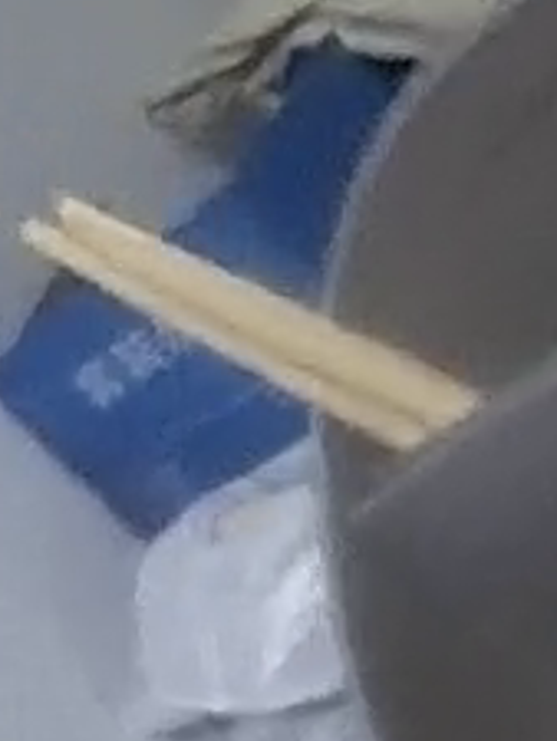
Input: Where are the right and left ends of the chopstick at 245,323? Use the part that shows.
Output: 461,433 and 31,214
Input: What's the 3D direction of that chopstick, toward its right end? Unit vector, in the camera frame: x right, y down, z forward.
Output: (0.89, 0.45, -0.04)
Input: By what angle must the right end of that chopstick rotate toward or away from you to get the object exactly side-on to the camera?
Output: Turn it away from me by 4°
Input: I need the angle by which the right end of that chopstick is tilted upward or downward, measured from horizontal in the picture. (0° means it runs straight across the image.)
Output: Downward by 27°
